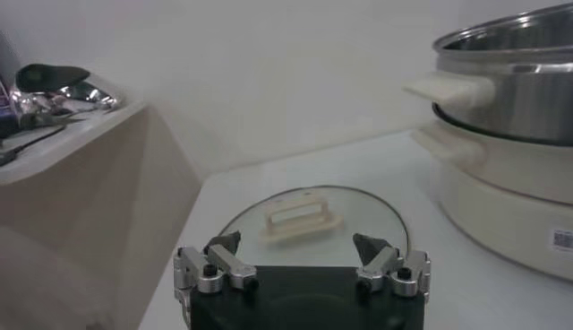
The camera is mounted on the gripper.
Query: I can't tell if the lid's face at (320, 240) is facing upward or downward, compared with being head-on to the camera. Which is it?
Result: Up
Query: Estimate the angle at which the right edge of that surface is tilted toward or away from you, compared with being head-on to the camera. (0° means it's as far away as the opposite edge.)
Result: Toward by 12°
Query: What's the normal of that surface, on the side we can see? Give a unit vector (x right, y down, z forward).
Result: (-0.21, -0.87, -0.45)
